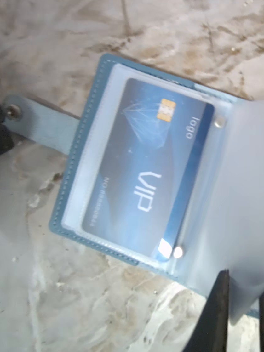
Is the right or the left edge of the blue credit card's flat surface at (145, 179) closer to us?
the right edge
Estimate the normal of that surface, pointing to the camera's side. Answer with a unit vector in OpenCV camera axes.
[-0.53, 0.01, -0.85]
